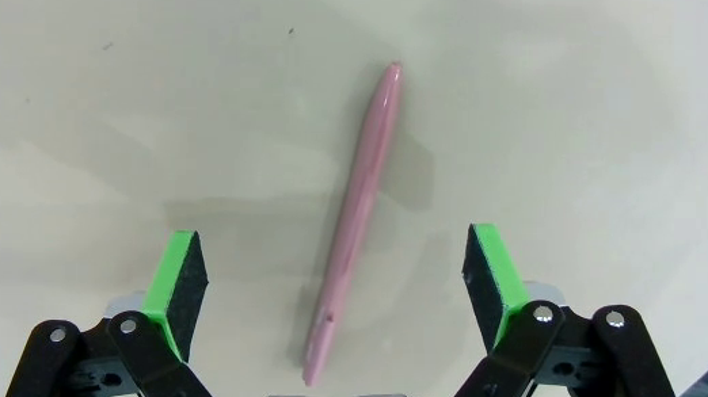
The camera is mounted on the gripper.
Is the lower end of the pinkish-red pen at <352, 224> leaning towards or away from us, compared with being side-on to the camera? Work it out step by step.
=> Ends: lower <305, 384>; upper <395, 62>
Axis, upper to lower (right, down, forward): x=-0.23, y=0.85, z=0.47
Result: Away
